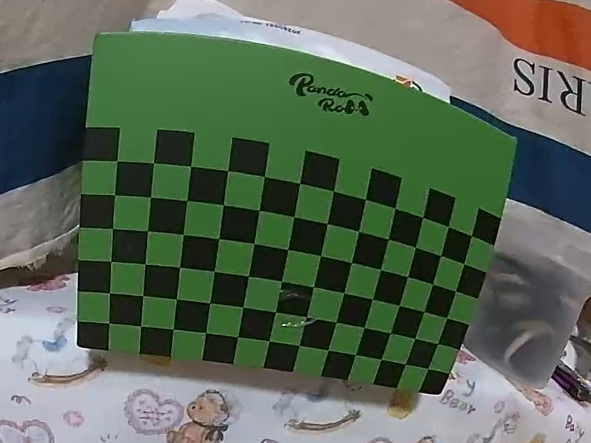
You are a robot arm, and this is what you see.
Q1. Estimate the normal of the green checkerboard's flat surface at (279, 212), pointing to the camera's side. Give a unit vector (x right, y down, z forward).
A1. x=0.21, y=0.15, z=-0.97

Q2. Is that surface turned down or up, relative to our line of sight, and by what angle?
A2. Down by 8 degrees.

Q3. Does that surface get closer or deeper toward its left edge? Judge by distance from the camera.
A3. Closer.

